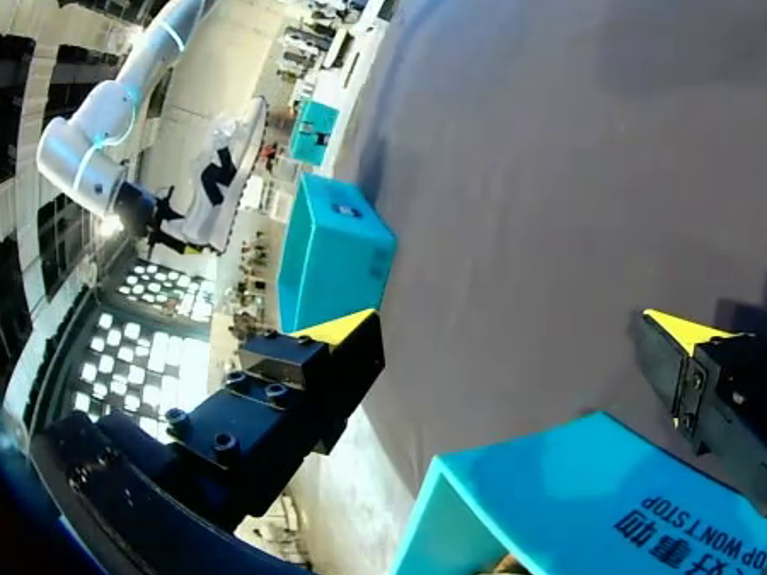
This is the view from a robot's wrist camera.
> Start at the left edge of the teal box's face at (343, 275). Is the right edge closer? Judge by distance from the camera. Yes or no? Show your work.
Normal (right, down, forward): x=0.31, y=0.45, z=-0.84
Result: no
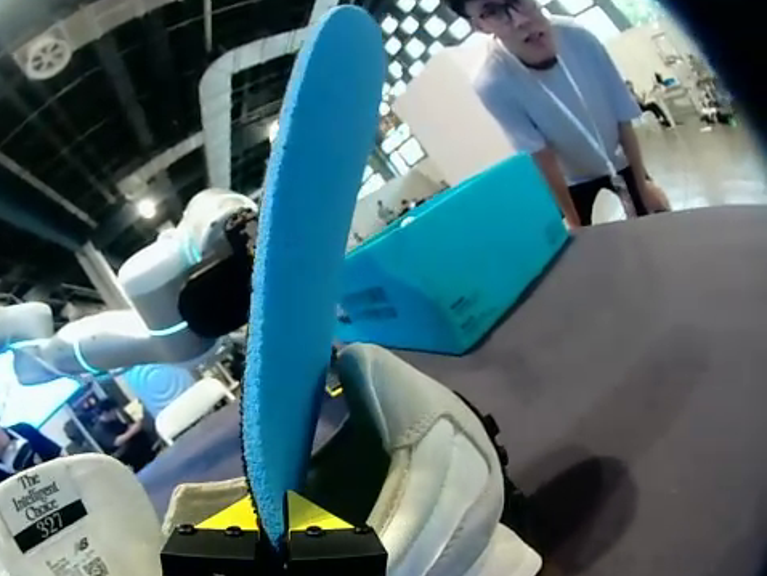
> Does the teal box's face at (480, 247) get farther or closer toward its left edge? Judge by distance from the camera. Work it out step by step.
Normal (right, down, forward): x=0.46, y=-0.11, z=-0.88
Result: closer
